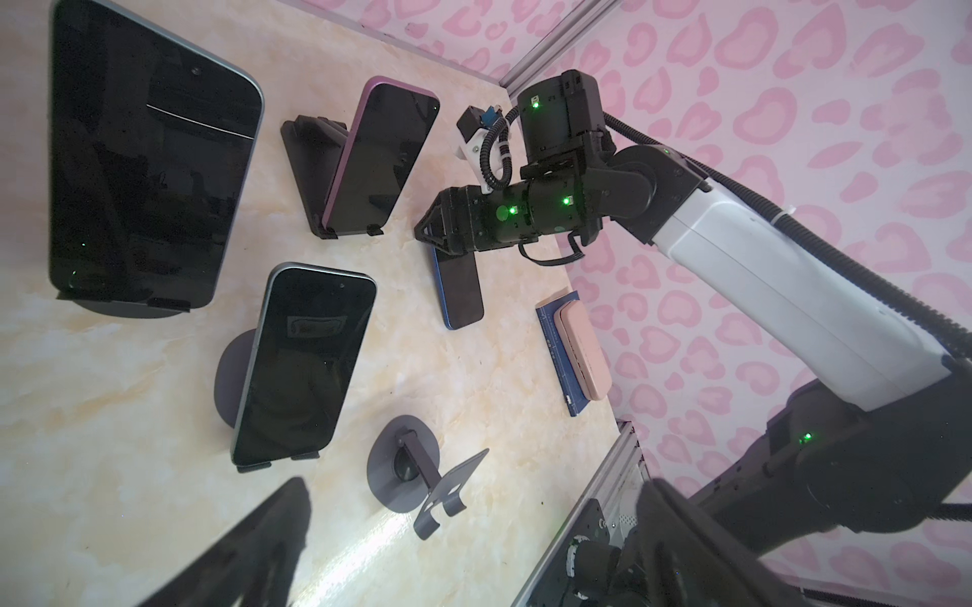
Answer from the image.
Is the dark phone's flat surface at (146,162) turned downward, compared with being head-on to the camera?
Yes.
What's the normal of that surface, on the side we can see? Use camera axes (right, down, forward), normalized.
[0.44, 0.68, -0.59]
